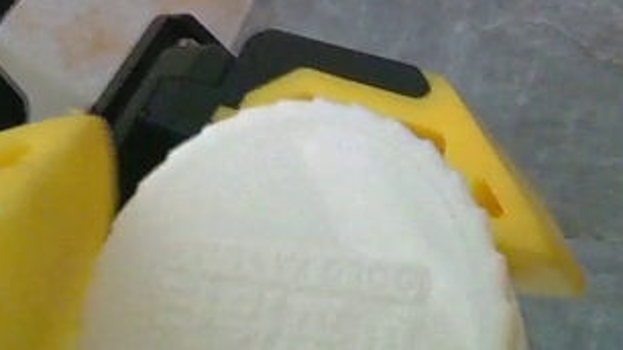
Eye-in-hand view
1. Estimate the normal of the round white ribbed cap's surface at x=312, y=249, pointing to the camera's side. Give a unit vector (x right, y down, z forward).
x=-0.17, y=-0.29, z=-0.94
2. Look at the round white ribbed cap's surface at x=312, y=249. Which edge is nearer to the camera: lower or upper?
Lower.
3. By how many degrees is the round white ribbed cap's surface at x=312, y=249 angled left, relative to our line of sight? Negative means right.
10
